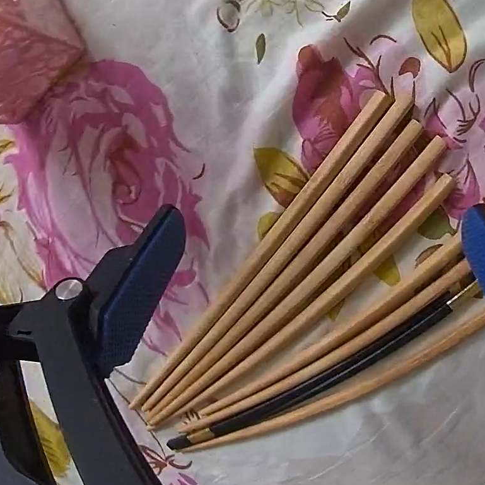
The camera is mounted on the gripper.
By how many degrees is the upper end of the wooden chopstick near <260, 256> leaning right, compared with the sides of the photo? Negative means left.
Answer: 39
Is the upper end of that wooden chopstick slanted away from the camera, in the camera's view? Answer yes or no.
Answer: No
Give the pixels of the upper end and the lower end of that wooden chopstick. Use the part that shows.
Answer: <385, 94> and <132, 408>
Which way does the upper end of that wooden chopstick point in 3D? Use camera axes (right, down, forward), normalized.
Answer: [0.58, -0.74, -0.34]
